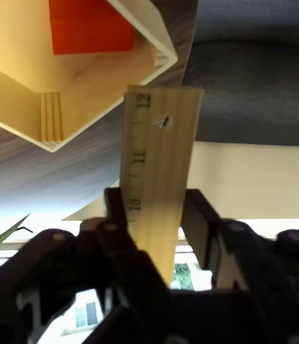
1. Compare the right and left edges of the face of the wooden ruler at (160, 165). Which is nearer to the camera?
left
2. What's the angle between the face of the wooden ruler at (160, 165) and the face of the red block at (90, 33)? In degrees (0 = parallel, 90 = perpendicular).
32 degrees
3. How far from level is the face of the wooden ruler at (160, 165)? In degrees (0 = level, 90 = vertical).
36 degrees
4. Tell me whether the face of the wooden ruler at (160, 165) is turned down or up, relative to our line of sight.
down
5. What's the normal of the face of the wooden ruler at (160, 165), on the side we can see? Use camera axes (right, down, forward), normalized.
(0.17, 0.36, -0.92)
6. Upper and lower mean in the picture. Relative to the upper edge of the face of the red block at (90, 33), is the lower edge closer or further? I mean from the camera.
further
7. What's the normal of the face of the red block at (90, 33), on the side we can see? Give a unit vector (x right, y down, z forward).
(0.19, 0.80, -0.57)
